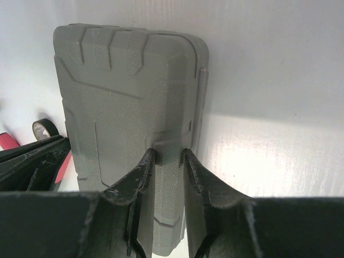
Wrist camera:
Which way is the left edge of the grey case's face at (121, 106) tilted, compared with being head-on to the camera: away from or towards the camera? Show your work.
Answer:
Normal (right, down, forward): x=-0.48, y=0.38, z=-0.79
Result: Away from the camera.
